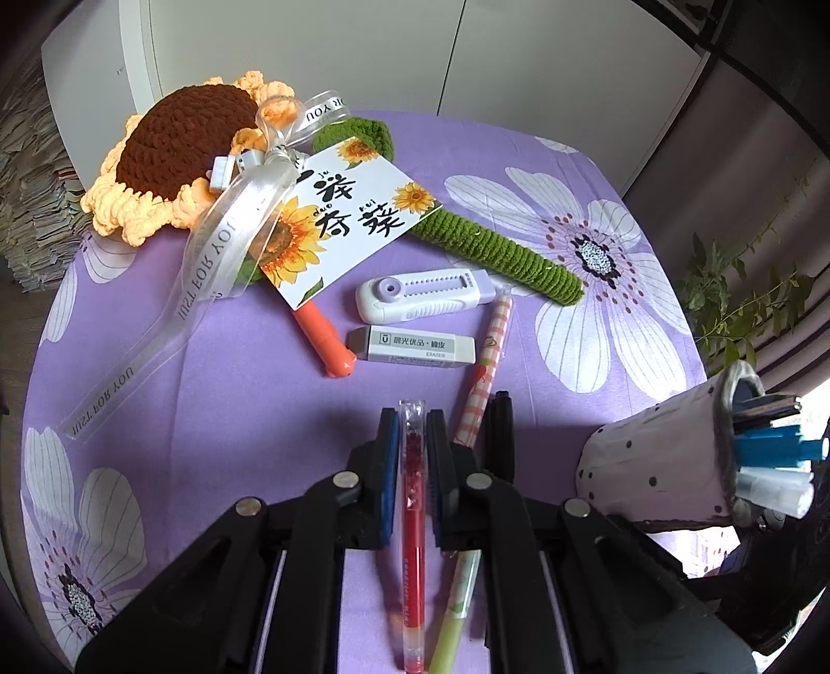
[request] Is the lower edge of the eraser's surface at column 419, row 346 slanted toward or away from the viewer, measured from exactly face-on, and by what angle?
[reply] Toward by 24 degrees
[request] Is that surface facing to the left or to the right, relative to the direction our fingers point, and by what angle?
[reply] Right by 12 degrees
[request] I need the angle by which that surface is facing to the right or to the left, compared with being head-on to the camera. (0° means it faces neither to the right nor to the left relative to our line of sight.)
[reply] Right by 12 degrees
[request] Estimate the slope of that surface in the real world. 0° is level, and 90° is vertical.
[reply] 2 degrees
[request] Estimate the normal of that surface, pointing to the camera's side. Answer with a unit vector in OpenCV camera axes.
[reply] [0.18, -0.43, -0.89]
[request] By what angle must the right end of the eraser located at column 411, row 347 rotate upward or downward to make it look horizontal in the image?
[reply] Turn it up by 8 degrees
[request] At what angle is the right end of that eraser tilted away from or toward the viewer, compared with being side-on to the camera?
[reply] Away by 7 degrees
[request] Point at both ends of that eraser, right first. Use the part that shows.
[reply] column 476, row 356 and column 346, row 339
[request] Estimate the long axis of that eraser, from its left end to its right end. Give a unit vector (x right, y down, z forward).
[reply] [0.98, 0.14, 0.12]
